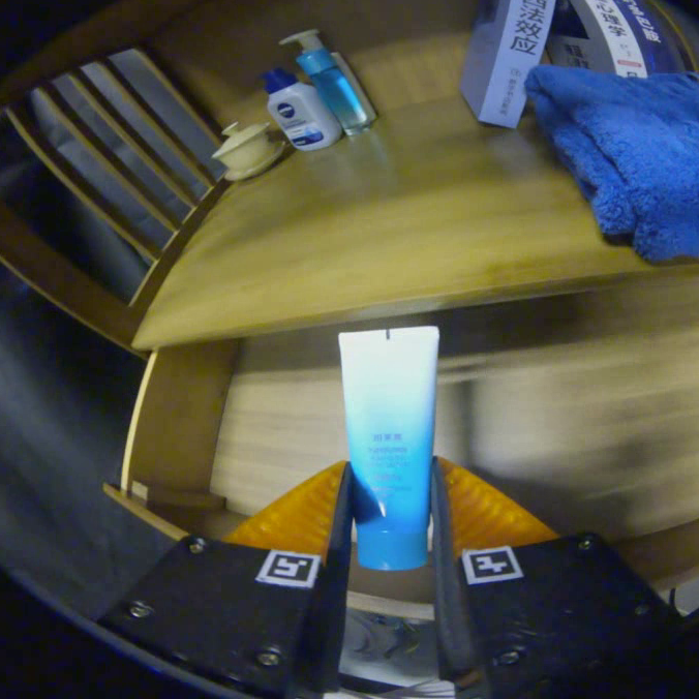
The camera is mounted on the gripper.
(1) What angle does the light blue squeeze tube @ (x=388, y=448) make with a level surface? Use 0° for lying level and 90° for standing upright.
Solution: 22 degrees
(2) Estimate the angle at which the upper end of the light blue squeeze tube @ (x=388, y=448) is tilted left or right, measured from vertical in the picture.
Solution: 1 degree right
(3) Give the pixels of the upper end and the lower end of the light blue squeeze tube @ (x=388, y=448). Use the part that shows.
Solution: (x=391, y=326) and (x=386, y=569)
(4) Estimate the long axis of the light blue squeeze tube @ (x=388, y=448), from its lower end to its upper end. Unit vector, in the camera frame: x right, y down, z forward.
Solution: (0.03, -1.00, 0.02)
